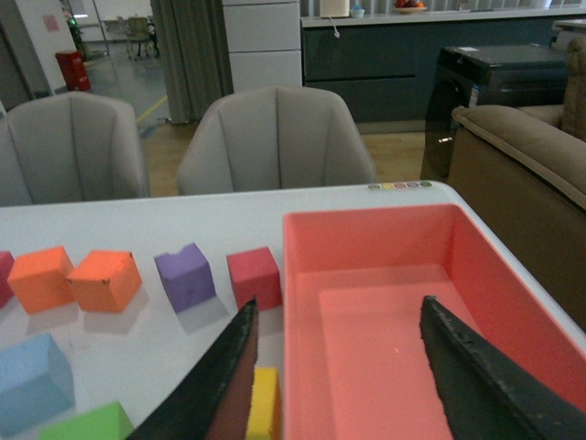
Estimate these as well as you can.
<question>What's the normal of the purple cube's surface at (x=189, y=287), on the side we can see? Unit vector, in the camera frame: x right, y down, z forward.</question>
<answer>(0.51, 0.46, -0.72)</answer>
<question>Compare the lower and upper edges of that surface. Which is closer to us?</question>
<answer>upper</answer>
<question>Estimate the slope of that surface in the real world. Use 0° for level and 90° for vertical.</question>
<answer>89 deg</answer>
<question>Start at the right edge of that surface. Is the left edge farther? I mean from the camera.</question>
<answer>no</answer>
